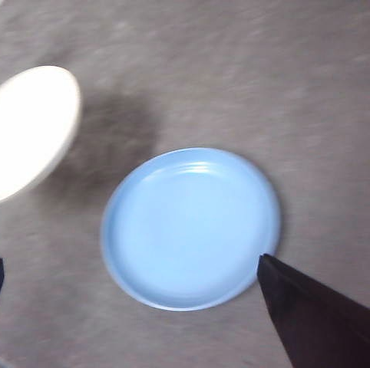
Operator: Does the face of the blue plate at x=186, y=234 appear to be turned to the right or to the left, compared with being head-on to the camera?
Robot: Left.
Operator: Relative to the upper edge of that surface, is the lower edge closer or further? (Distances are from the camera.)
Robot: Closer.
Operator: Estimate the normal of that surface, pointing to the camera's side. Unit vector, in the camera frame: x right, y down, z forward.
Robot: [-0.18, -0.46, -0.87]
